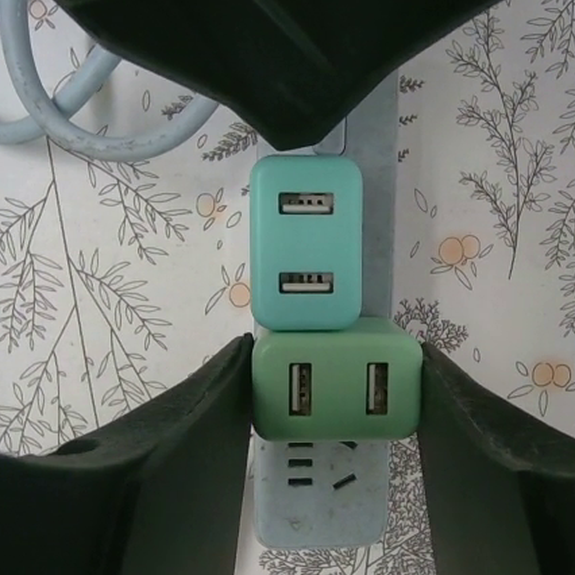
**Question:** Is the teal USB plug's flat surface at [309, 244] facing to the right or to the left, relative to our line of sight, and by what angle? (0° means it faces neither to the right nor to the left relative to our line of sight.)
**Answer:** 1° to the left

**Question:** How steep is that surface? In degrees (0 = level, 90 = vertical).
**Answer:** 5°

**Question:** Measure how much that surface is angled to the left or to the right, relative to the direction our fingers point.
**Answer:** 4° to the right

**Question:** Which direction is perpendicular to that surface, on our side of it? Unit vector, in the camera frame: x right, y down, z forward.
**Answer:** (-0.06, 0.08, -1.00)

